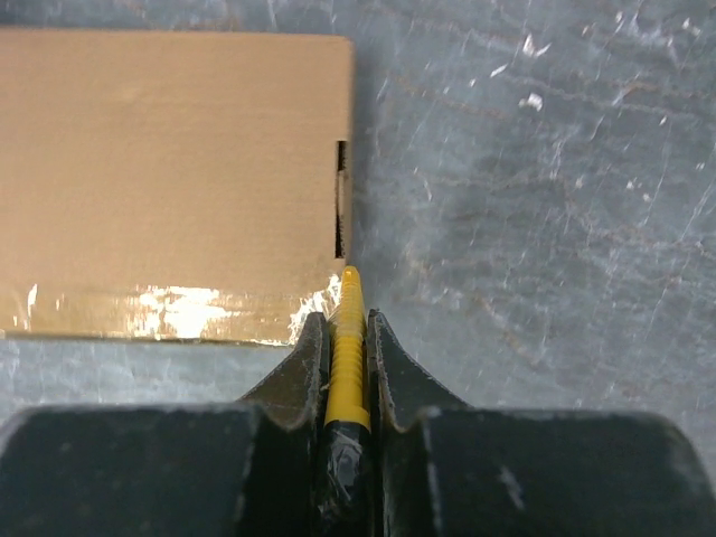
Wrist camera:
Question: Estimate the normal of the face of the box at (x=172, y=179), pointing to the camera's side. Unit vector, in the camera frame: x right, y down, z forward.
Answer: (0.01, 0.15, -0.99)

